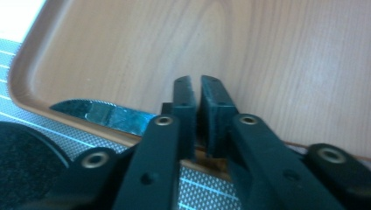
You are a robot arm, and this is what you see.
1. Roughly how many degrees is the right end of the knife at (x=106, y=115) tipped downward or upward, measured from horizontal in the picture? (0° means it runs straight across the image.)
Downward by 13°
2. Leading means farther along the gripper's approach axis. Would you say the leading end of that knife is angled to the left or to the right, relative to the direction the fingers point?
To the left
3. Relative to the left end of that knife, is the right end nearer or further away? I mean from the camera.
Nearer
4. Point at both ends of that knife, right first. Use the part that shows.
(x=152, y=125) and (x=51, y=102)
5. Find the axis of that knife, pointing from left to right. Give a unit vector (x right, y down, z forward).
[0.94, 0.18, -0.28]
